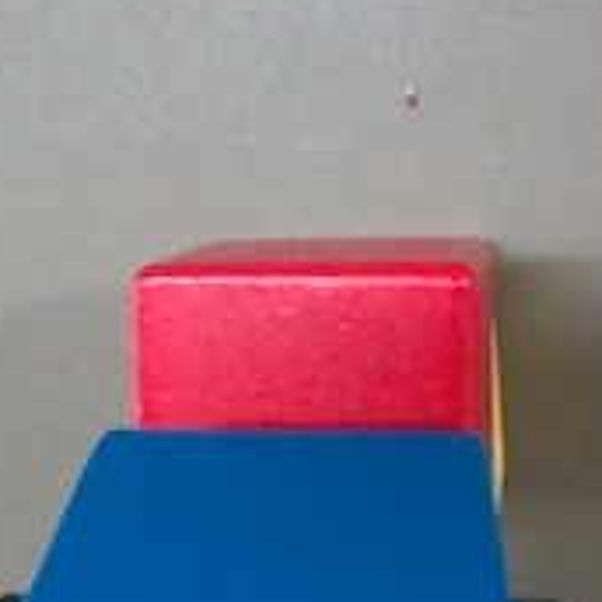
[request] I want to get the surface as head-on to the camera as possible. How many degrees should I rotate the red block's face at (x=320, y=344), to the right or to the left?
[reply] Turn it right by 9 deg.
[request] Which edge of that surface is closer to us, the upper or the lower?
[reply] Upper.
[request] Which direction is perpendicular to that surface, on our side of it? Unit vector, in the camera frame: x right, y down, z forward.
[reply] [-0.17, 0.13, -0.98]
